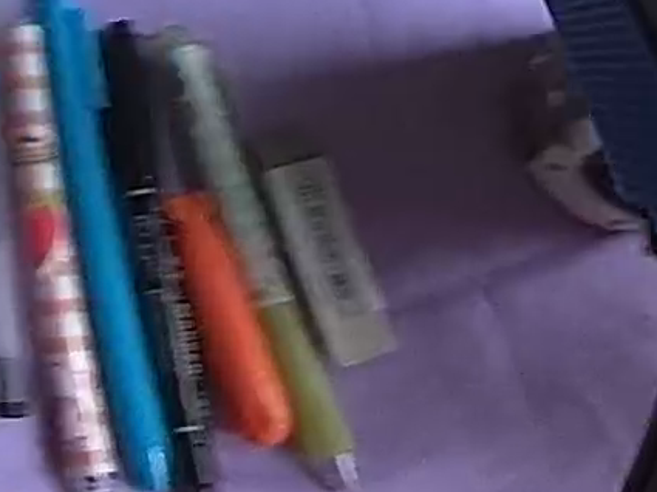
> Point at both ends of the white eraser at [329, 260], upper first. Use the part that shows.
[294, 154] and [366, 364]
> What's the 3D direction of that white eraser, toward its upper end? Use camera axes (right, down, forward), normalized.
(-0.30, -0.95, 0.04)
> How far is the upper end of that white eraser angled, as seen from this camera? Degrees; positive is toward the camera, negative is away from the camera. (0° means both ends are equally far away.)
-1
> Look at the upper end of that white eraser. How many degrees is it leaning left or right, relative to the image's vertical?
19 deg left
